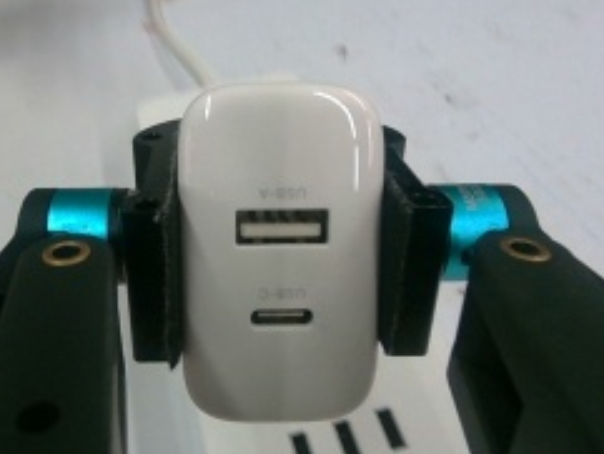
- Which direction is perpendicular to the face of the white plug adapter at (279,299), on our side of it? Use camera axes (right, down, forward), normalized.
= [0.10, 0.18, -0.98]
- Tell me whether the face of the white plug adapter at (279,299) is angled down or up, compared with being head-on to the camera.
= Down
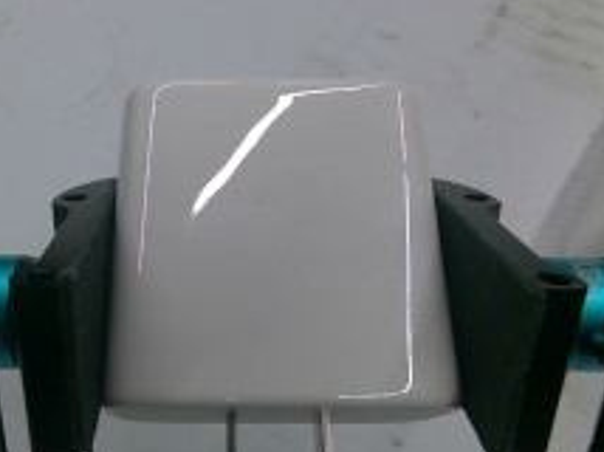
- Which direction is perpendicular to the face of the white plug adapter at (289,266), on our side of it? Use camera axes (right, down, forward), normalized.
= [0.11, -0.31, -0.94]
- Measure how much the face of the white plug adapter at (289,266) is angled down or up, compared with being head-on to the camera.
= 14° up
